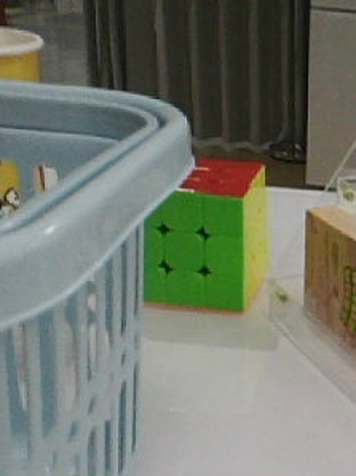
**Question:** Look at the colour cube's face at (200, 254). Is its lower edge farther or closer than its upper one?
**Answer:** farther

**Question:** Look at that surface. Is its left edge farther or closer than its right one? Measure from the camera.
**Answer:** farther

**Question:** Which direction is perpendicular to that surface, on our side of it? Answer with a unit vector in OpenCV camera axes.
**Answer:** [-0.27, 0.35, -0.90]

